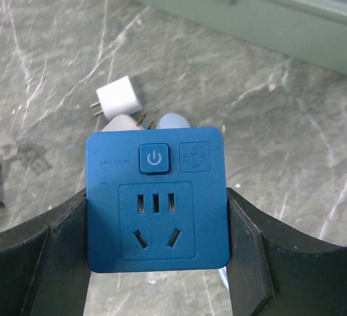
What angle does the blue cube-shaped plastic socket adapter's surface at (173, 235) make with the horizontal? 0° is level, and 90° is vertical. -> 11°.
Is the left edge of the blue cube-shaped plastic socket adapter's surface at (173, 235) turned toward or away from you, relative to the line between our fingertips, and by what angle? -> 0°.
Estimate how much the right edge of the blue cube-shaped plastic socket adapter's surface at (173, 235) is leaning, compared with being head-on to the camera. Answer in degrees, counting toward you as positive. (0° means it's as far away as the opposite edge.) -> 0
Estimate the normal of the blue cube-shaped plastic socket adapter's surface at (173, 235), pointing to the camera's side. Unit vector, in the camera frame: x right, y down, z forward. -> [-0.01, -0.09, -1.00]
